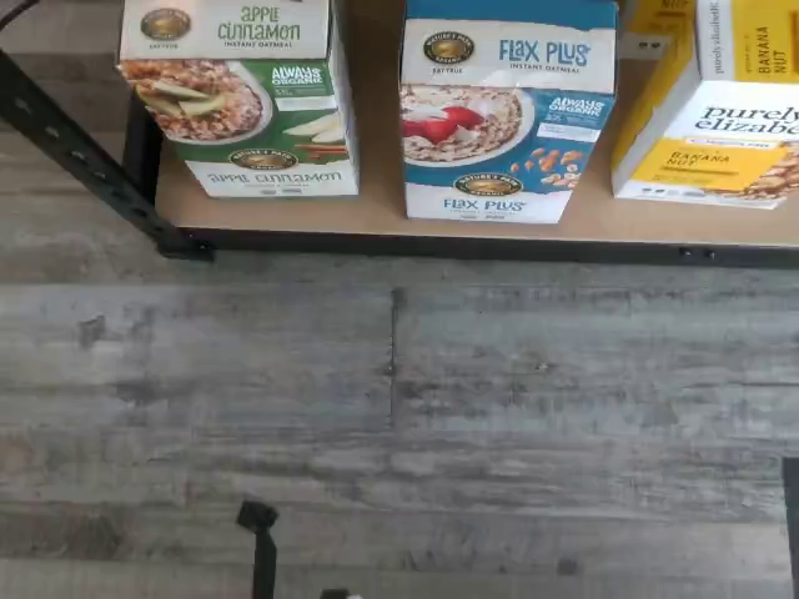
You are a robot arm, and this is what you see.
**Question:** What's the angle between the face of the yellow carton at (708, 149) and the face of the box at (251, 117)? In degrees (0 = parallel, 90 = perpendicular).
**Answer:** 6°

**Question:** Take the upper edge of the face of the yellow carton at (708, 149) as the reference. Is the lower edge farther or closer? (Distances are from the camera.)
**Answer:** Farther

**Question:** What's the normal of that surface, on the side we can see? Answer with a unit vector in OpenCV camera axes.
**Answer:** [-0.10, 0.97, -0.22]

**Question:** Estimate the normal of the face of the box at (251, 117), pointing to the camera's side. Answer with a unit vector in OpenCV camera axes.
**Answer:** [0.00, 0.96, -0.27]

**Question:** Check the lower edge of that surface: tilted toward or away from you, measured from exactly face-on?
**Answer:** Away from me

